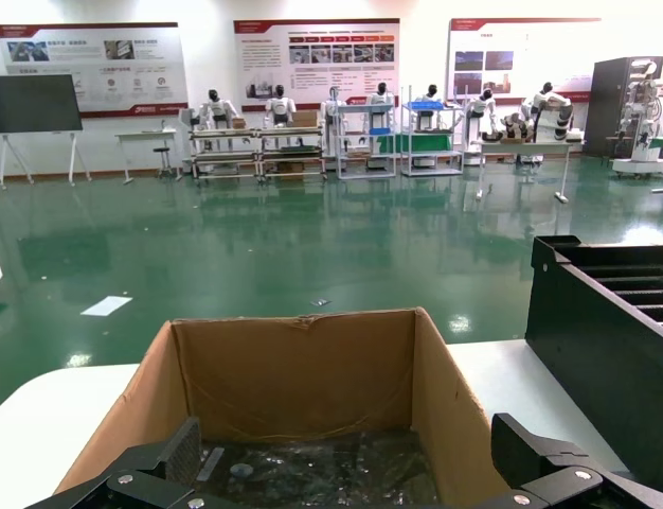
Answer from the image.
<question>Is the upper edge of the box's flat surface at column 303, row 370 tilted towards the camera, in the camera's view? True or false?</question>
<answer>true</answer>
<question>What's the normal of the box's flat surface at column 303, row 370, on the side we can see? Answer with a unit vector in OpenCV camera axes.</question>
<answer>[0.03, 0.32, -0.95]</answer>
